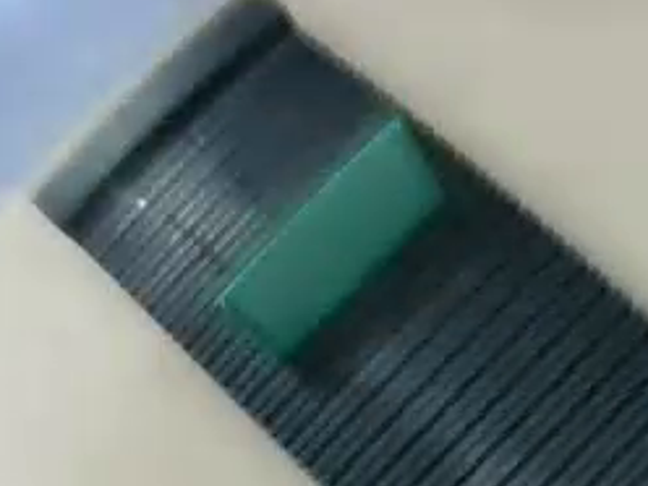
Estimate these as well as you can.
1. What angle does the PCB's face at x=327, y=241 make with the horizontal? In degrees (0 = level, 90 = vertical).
77 deg
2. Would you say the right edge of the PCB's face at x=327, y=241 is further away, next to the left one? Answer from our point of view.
yes
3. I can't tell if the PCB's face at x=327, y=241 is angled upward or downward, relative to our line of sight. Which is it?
downward
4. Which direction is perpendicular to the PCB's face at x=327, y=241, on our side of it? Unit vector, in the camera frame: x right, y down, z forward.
x=0.61, y=0.52, z=-0.60
